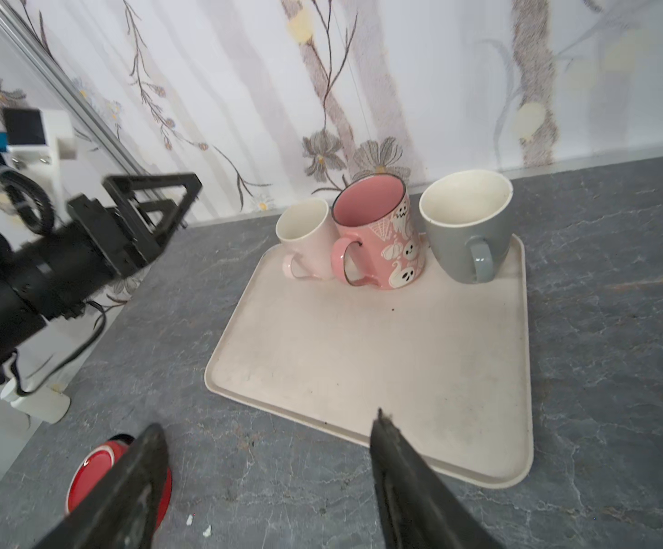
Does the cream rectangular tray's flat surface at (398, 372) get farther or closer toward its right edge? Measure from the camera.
closer

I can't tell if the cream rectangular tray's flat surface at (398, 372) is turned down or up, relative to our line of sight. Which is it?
up

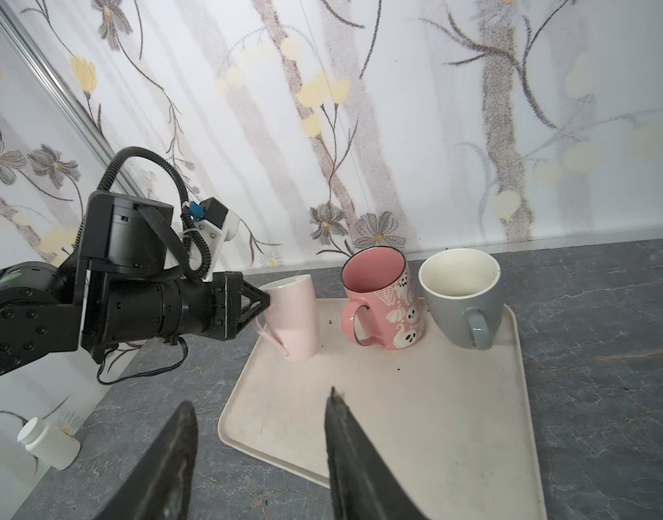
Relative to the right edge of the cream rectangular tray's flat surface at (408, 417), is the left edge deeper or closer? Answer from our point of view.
deeper

